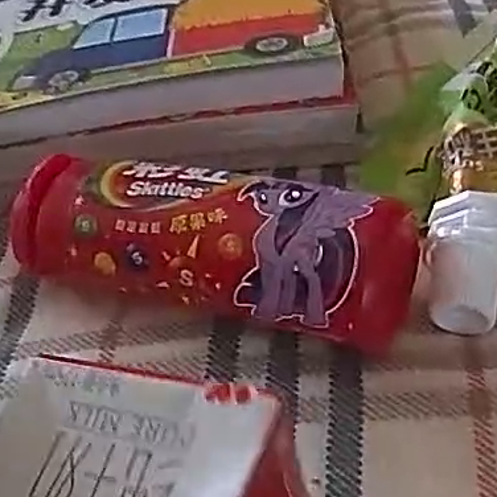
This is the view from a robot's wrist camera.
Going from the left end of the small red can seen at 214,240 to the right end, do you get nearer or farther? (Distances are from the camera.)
Nearer
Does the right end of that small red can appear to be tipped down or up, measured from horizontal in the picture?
Down
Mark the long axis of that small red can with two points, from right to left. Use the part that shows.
415,282 and 11,209
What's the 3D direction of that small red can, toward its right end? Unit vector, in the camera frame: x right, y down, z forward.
x=0.90, y=0.16, z=-0.42
